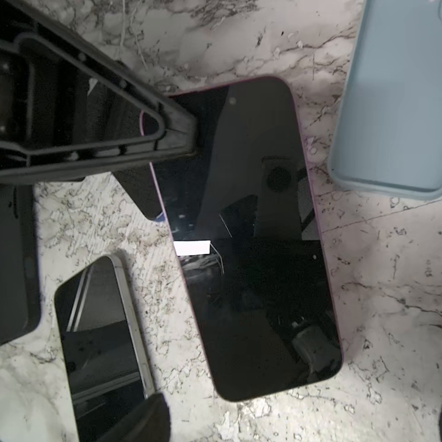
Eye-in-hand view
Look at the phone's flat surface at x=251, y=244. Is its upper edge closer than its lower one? yes
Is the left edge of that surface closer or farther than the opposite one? farther
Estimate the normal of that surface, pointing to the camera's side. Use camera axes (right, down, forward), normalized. x=-0.23, y=0.09, z=-0.97
